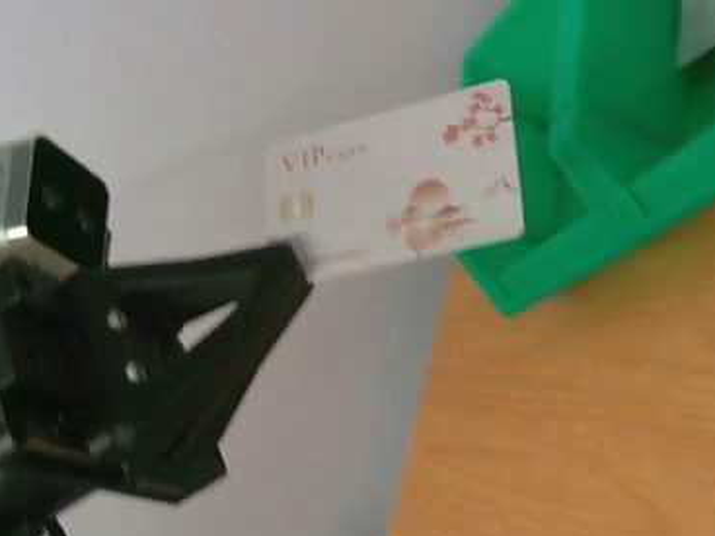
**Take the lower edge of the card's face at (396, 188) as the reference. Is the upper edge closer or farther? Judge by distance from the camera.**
farther

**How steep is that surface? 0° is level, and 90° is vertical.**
46°

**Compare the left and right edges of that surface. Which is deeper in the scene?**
left

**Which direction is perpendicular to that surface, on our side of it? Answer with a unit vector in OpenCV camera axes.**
x=-0.36, y=-0.41, z=-0.84

